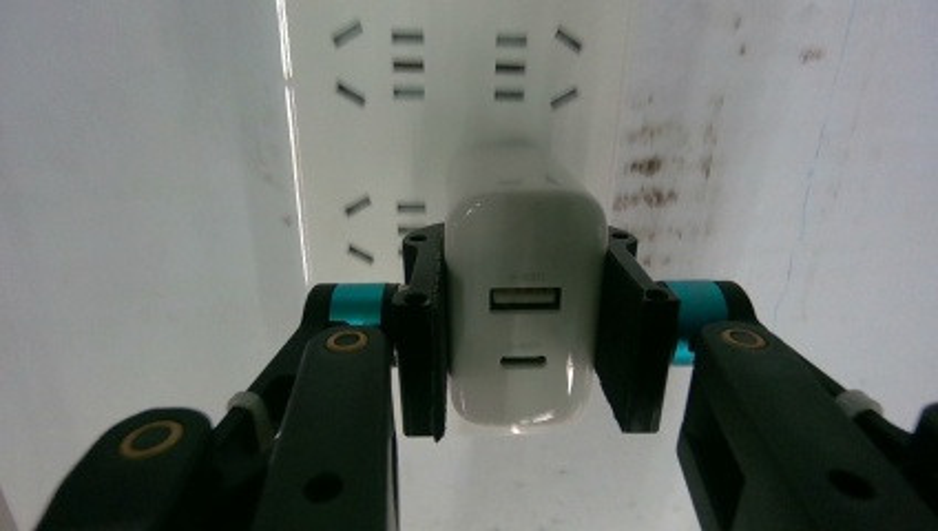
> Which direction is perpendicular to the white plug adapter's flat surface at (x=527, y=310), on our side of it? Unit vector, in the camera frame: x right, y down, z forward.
x=0.03, y=0.32, z=-0.95
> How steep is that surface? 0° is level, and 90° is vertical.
4°
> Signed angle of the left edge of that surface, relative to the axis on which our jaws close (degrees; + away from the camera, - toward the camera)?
-1
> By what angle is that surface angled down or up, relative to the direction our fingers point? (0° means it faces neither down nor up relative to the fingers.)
1° down
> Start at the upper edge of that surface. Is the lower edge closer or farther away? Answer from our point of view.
Farther away
